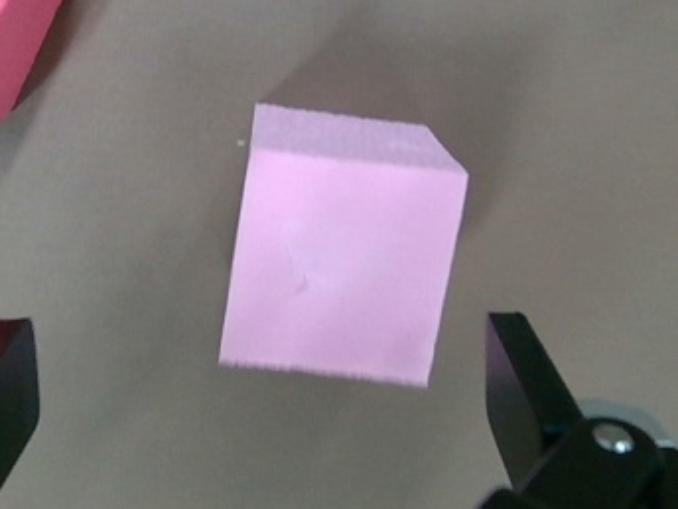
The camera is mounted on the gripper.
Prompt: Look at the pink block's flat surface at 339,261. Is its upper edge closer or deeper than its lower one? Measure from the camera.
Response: closer

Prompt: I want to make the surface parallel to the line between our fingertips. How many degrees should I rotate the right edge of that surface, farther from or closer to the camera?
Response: turn it closer to the camera by 1 degree

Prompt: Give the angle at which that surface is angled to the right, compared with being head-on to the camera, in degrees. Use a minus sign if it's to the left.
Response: 4

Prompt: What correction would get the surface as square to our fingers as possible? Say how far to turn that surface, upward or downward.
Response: turn it upward by 2 degrees

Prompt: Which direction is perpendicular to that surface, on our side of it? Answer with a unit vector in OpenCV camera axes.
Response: x=0.07, y=0.39, z=-0.92

